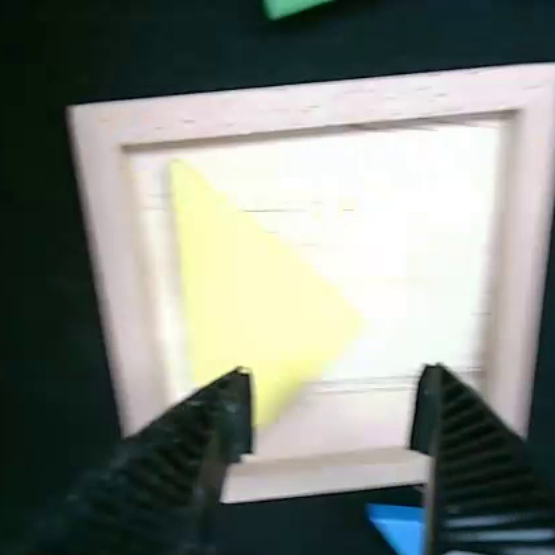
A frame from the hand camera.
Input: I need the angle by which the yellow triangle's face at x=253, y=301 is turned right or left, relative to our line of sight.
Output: 5° right.
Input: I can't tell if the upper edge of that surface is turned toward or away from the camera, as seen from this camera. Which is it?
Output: Toward the camera.
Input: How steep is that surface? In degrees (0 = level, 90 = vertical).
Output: 1°.
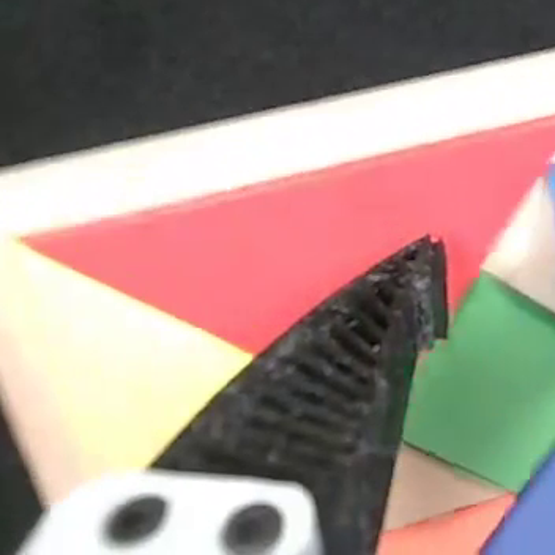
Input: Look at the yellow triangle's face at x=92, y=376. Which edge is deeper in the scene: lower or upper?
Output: The lower edge.
